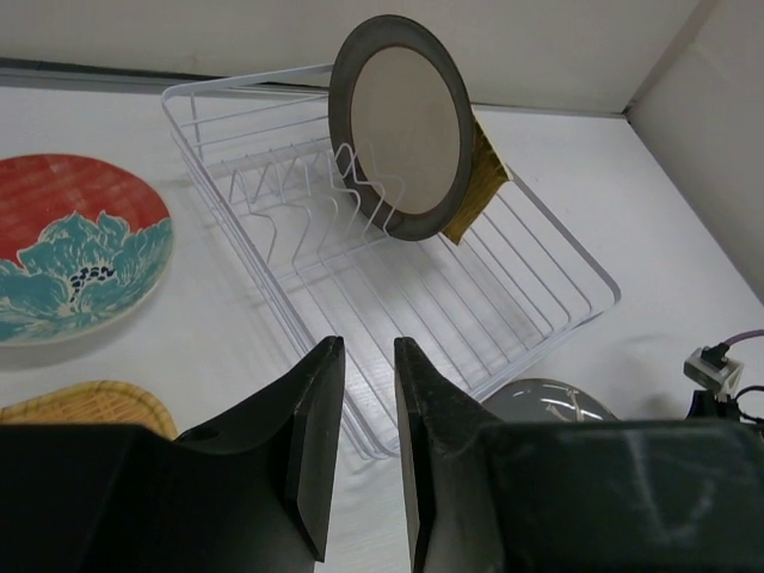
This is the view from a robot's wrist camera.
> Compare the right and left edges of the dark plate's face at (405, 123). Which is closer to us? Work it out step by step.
Normal (right, down, forward): (-0.76, 0.39, -0.51)
Result: Right.
